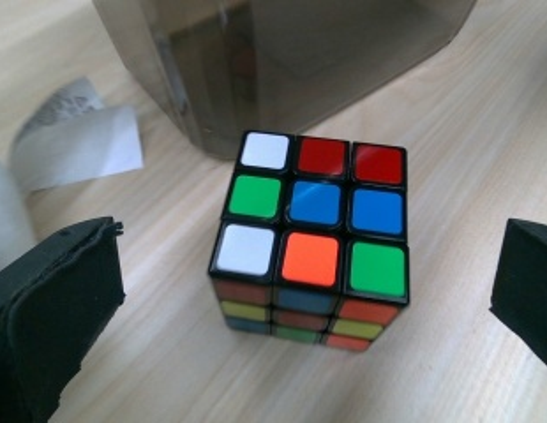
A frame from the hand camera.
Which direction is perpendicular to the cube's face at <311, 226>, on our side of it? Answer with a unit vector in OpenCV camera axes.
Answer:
(-0.03, -0.53, -0.85)
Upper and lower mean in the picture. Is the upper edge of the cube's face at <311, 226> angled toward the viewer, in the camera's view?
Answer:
no
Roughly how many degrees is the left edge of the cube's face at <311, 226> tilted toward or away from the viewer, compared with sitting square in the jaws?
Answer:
away from the viewer by 2°
